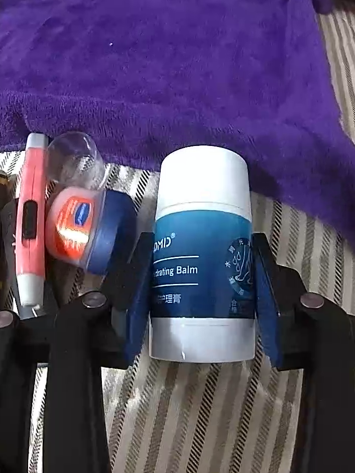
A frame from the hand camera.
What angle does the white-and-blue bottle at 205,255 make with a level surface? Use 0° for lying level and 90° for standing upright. 3°
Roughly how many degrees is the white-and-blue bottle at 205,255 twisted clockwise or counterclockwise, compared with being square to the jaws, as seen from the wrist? CW by 3°
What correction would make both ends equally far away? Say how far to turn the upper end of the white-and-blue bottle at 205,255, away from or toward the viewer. turn it toward the viewer by 13°
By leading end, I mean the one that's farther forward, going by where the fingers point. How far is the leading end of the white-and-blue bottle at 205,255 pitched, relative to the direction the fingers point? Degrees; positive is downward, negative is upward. -46
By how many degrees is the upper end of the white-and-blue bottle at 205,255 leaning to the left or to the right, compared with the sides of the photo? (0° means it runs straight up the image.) right by 2°
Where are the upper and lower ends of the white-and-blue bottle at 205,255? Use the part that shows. 209,146 and 200,362
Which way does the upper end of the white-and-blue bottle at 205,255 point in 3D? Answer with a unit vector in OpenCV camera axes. (0.07, -0.96, 0.25)
